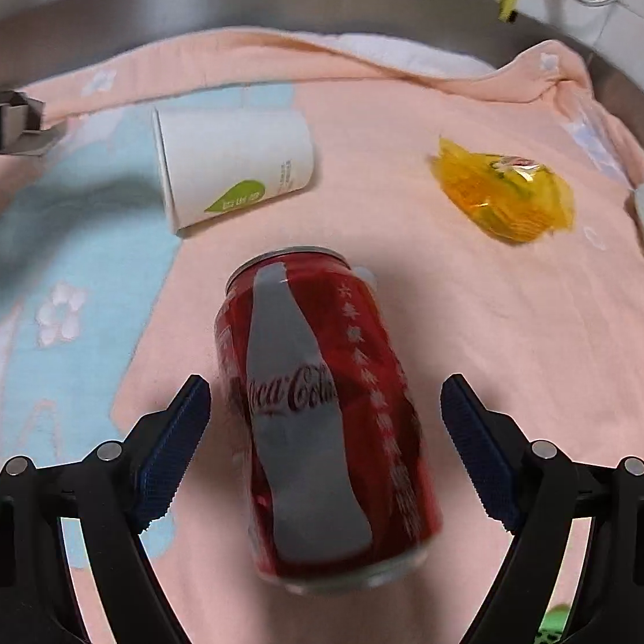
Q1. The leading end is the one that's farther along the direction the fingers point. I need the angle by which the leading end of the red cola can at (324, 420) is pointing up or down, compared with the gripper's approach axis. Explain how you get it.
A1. Ends: upper (288, 248); lower (363, 588)
Axis, lower to upper (right, down, forward): x=-0.21, y=-0.89, z=0.40
Fingers: x=0.00, y=-0.35, z=0.94
Result: 45 degrees up

